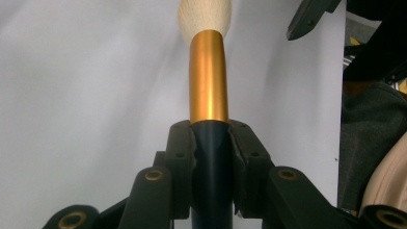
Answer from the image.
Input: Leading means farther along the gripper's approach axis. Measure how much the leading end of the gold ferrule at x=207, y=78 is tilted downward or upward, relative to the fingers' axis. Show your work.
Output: Ends: upper x=206, y=30; lower x=209, y=122
Axis, lower to upper (right, down, forward): x=-0.03, y=-0.95, z=0.30
Fingers: x=-0.07, y=-0.26, z=0.96
Result: Up by 57°
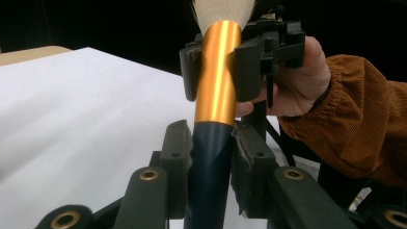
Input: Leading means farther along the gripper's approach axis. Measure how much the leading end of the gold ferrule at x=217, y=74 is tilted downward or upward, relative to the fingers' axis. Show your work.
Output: Ends: upper x=221, y=21; lower x=212, y=123
Axis, lower to upper (right, down, forward): x=0.09, y=-0.93, z=0.35
Fingers: x=-0.07, y=-0.26, z=0.96
Result: Up by 55°
